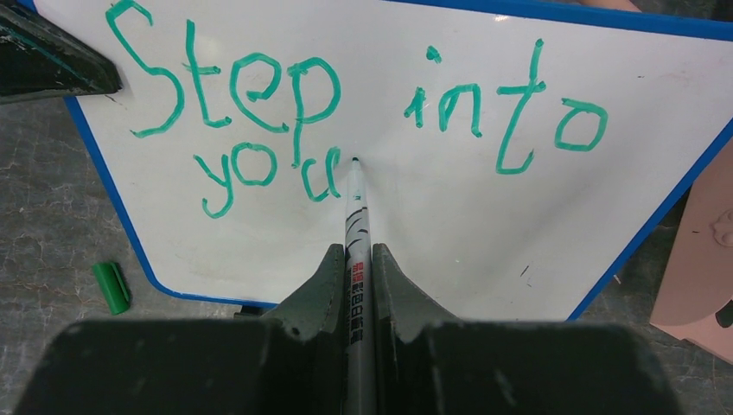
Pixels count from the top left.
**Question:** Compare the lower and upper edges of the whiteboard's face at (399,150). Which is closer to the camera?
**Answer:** the upper edge

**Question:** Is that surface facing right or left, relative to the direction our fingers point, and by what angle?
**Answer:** 4° left

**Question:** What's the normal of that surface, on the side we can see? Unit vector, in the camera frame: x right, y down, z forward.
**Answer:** (-0.06, 0.66, -0.75)

